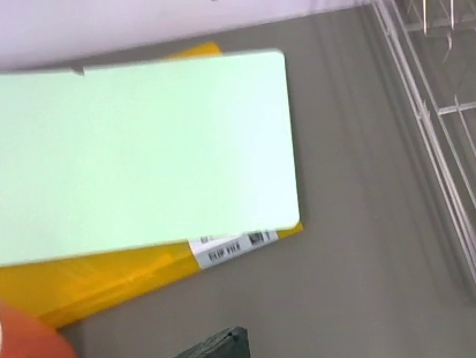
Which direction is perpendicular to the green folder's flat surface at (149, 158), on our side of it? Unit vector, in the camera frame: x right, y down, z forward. x=-0.24, y=-0.56, z=-0.79
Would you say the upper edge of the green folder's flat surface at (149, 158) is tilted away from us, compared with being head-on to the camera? Yes
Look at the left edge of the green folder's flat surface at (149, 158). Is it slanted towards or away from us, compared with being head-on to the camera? Away from us
